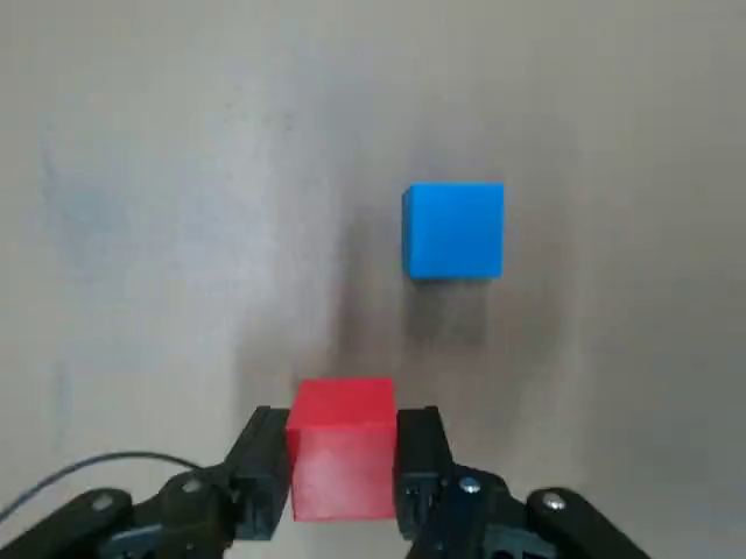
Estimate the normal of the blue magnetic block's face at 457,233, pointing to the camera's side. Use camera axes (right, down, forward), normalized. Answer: x=0.02, y=0.06, z=-1.00
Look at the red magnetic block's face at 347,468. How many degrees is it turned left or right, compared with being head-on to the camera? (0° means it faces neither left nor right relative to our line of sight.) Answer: 4° left
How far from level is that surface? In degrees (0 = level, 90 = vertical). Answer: 4°
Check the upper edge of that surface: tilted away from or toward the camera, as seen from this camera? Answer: toward
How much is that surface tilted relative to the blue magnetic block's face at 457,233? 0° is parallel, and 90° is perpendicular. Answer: 5°
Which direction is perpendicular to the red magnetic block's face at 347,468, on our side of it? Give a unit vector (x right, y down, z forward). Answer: x=-0.01, y=0.15, z=-0.99
